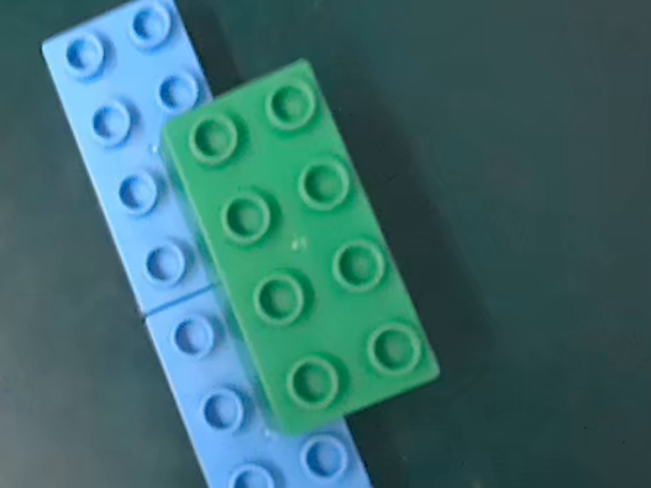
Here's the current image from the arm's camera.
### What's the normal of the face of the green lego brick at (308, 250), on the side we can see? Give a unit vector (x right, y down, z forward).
x=0.29, y=-0.14, z=-0.95

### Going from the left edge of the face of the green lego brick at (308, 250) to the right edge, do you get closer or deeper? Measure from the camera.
deeper

